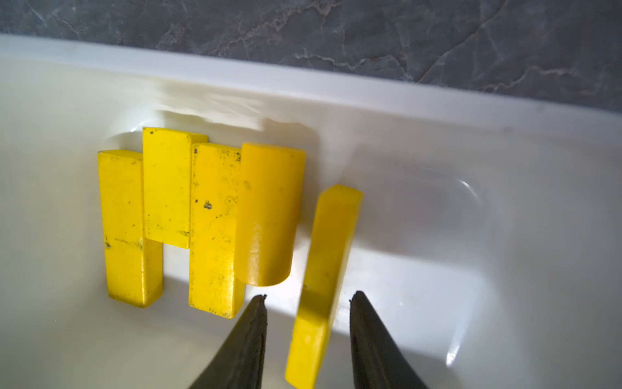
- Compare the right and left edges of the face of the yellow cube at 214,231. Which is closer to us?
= right
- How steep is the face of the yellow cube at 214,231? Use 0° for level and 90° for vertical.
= 2 degrees
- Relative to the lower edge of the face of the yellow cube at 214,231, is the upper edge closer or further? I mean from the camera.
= closer
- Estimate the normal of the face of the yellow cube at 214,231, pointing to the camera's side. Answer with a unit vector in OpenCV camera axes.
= [-0.16, 0.21, -0.96]
